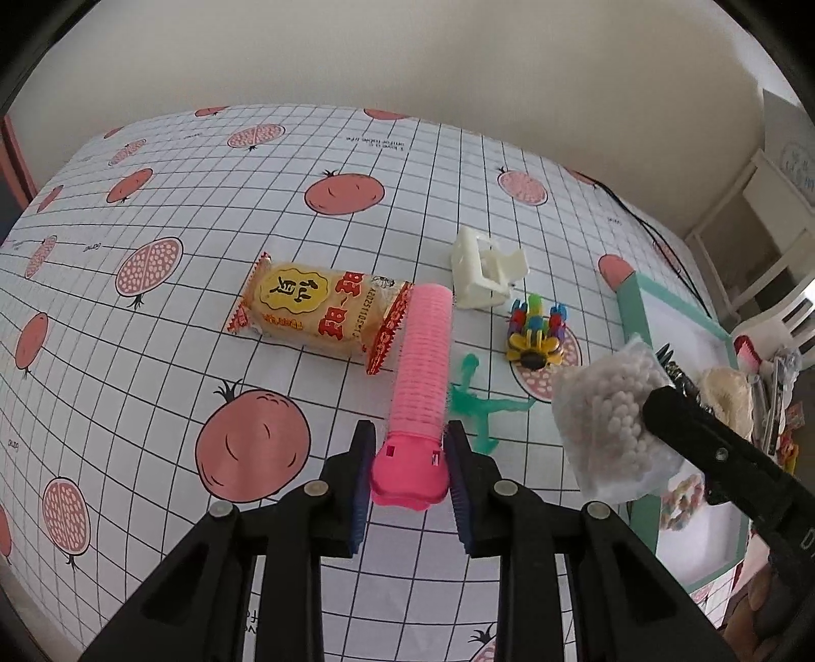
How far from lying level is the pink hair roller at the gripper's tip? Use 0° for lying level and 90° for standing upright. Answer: 11°
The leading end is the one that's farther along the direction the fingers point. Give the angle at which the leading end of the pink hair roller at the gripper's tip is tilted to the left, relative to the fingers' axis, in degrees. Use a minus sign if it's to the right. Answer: -10
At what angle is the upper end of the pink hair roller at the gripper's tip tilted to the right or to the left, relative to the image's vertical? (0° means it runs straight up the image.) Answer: right by 7°
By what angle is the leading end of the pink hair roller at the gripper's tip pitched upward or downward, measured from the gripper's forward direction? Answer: up by 37°
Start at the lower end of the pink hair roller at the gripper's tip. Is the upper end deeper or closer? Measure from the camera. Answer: deeper
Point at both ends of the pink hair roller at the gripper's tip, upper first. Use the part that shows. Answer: (433, 283) and (405, 509)
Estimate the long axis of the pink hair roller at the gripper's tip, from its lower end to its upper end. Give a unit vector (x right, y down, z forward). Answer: [0.13, -0.74, 0.66]
